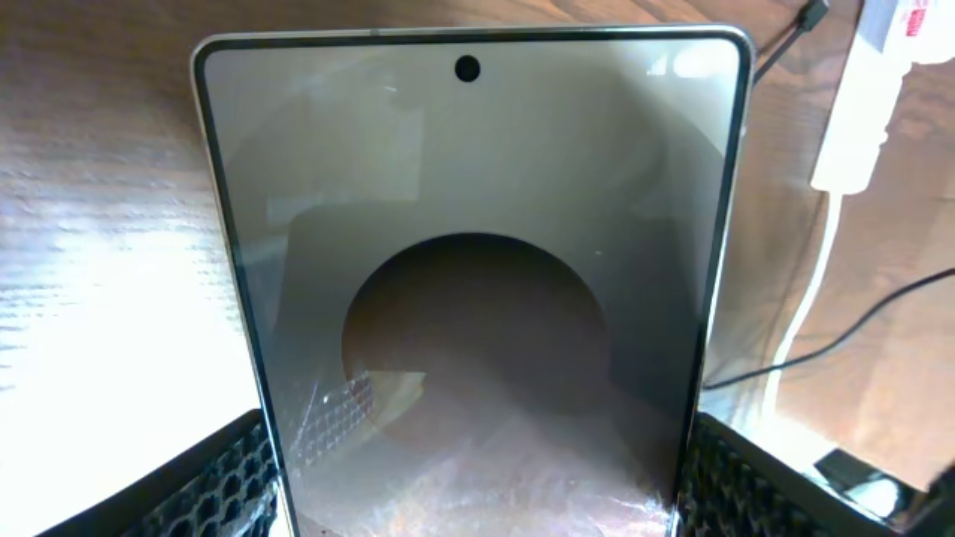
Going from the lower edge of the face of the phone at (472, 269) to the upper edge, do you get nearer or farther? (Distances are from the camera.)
Nearer.
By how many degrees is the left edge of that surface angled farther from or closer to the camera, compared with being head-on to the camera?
1° farther.
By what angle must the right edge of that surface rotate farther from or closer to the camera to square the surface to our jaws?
0°.
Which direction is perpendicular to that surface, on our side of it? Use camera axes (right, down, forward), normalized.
x=-0.01, y=0.40, z=-0.92
